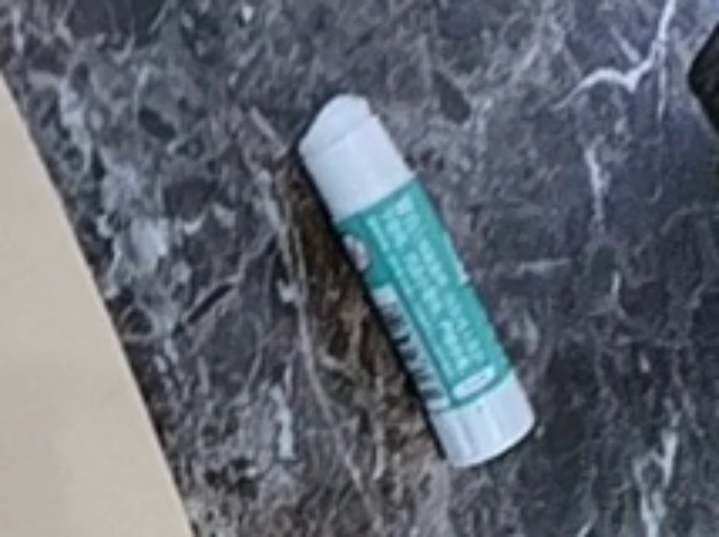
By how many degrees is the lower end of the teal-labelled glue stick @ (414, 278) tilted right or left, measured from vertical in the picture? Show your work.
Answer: Ends: lower (496, 456); upper (322, 106)
Result: 26 degrees right
